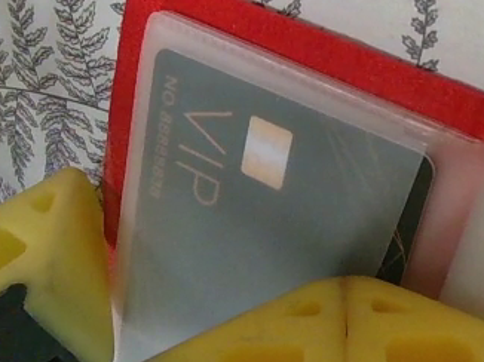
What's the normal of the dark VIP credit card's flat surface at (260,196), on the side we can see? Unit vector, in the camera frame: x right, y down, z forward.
(-0.62, 0.31, -0.72)

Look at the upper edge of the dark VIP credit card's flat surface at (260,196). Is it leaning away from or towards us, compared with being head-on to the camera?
Towards

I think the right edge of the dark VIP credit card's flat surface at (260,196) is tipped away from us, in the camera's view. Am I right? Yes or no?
No

